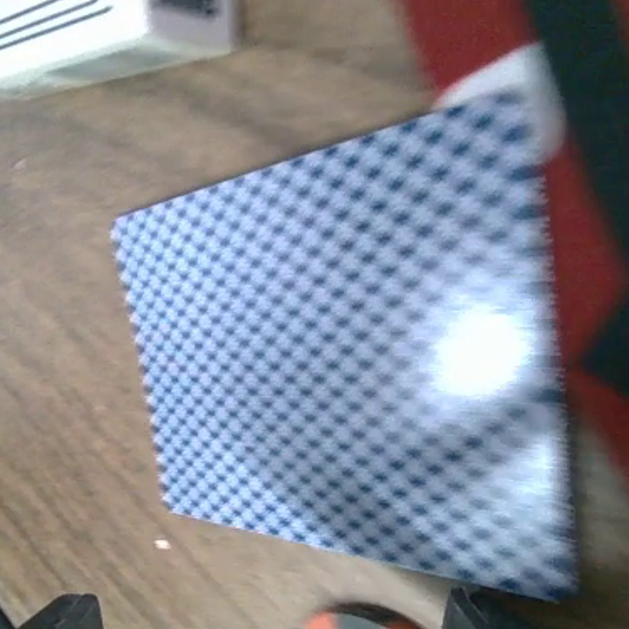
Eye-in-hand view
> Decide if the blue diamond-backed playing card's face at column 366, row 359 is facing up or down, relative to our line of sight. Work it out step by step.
Normal (right, down, forward): (-0.63, 0.14, -0.76)
Result: Down
